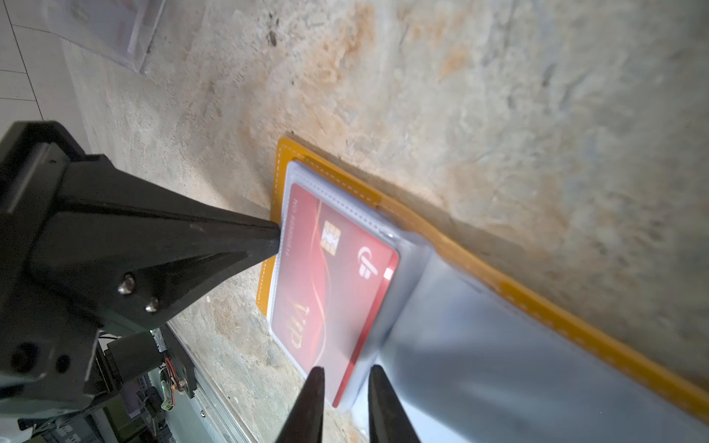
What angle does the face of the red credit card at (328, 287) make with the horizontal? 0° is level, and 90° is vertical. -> 5 degrees
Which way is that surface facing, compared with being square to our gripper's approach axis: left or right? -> left
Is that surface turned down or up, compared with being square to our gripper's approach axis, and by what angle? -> up by 13 degrees
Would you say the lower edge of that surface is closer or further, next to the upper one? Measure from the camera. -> further
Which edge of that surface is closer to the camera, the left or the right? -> right
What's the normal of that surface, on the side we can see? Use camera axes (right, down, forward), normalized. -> [-0.63, 0.14, -0.77]
